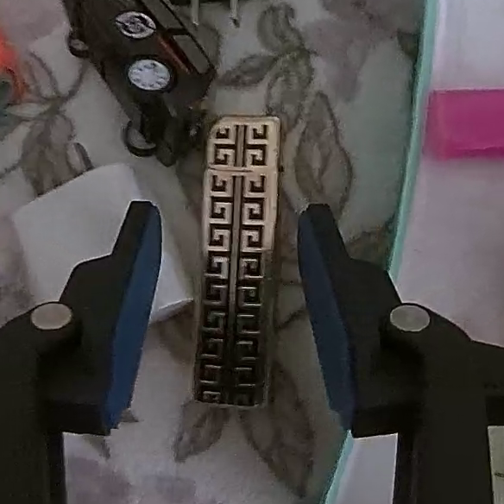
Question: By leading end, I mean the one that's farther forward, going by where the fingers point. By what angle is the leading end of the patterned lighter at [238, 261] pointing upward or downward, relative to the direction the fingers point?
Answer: up by 54°

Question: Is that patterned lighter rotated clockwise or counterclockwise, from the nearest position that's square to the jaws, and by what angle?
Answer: CW by 2°

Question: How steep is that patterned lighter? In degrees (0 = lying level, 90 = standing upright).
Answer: 0°

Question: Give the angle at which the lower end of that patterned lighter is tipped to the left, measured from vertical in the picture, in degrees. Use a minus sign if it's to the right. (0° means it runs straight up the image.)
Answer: 2

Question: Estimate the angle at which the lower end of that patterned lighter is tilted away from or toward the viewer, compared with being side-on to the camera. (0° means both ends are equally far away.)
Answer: toward by 2°

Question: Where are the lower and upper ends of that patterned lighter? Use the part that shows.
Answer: [233, 406] and [243, 115]

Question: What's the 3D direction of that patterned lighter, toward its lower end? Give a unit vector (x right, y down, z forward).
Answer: [-0.02, 1.00, -0.05]

